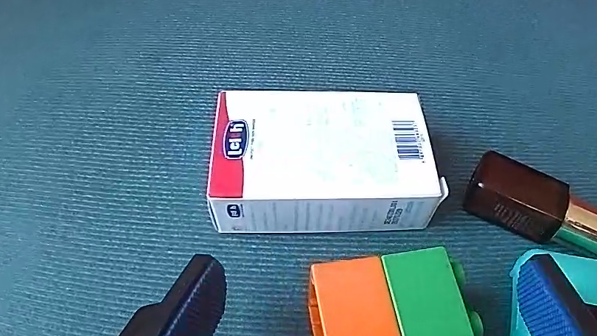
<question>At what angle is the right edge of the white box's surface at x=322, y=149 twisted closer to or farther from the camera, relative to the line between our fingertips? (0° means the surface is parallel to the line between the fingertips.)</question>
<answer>7° farther from the camera.</answer>
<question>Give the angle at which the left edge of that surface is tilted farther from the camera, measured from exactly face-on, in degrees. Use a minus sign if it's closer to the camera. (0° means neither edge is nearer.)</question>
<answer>-4</answer>
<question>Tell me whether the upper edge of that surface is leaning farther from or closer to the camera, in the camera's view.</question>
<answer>Farther from the camera.</answer>
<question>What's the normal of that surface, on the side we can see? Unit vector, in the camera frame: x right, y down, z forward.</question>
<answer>(0.01, -0.56, -0.83)</answer>
